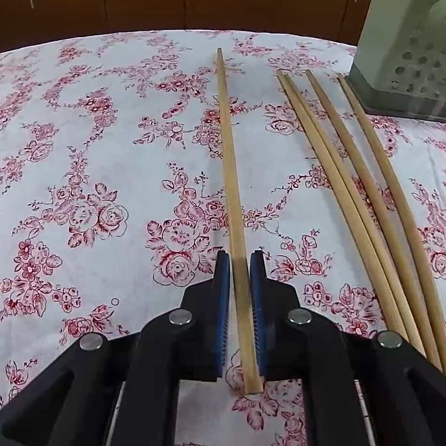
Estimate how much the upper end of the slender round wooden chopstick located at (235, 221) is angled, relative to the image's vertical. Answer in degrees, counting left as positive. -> 6
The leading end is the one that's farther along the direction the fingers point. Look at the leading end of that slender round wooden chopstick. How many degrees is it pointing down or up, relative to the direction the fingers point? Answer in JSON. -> {"direction": "up", "degrees": 37}
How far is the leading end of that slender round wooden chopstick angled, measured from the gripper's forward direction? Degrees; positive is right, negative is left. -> -6
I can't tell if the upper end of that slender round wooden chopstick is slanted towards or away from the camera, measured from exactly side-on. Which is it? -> away
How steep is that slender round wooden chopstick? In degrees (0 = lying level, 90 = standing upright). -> 0 deg
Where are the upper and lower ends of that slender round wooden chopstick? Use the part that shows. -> (219, 48) and (253, 393)
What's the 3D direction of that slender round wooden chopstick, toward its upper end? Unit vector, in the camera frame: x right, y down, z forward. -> (-0.06, -0.85, 0.52)
